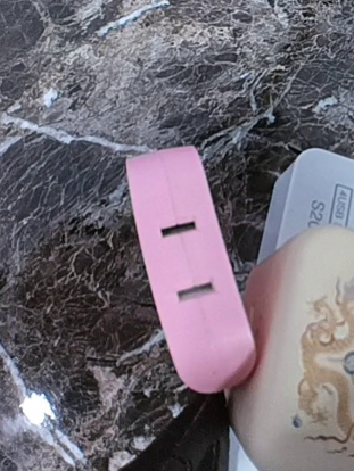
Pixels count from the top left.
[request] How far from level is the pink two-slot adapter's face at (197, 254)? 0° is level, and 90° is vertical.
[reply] 6°
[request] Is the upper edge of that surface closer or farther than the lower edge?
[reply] farther
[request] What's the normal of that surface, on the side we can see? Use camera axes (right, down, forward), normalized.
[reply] (-0.05, -0.27, -0.96)
